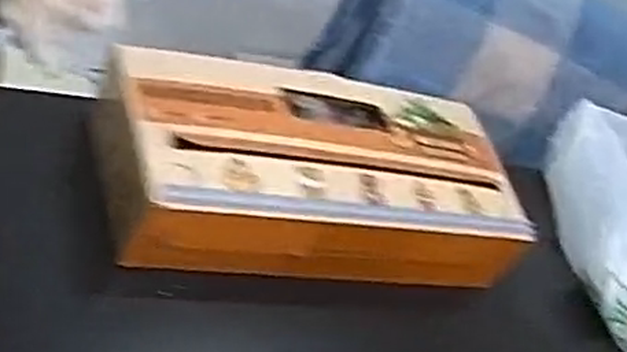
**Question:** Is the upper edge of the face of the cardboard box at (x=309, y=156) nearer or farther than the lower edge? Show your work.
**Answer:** Normal (right, down, forward): x=0.48, y=-0.62, z=-0.62
Result: Farther.

